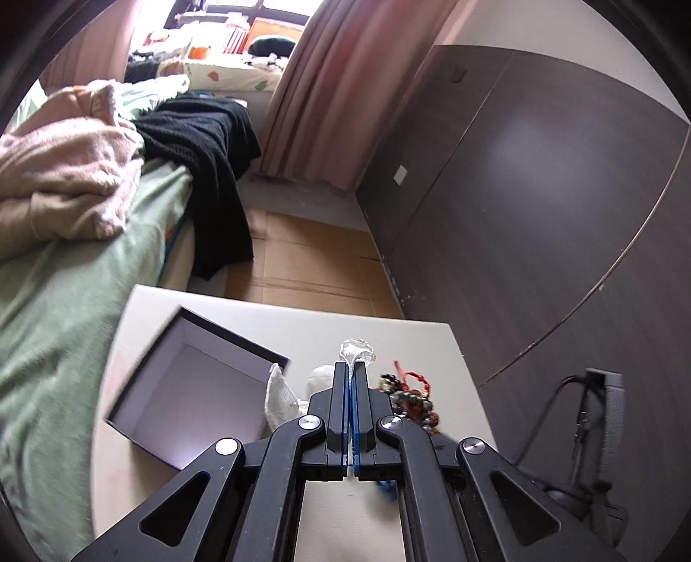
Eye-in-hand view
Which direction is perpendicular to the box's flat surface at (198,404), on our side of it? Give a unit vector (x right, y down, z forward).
(0.38, -0.69, -0.61)
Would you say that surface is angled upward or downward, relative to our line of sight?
Up.
